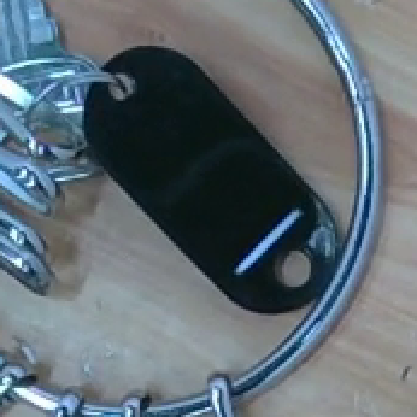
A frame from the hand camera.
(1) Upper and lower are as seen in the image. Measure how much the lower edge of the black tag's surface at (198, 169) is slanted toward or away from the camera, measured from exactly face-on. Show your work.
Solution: Normal (right, down, forward): x=-0.03, y=-0.07, z=-1.00
Result: 6 degrees toward the camera
